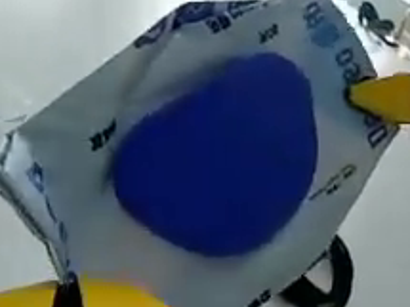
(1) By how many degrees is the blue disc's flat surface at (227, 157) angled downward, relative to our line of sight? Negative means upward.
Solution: 2
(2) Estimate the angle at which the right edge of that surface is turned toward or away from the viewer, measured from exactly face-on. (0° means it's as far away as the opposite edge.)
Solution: Away from the viewer by 33 degrees
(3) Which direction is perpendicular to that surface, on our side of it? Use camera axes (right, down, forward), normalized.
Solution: (0.50, 0.02, -0.87)
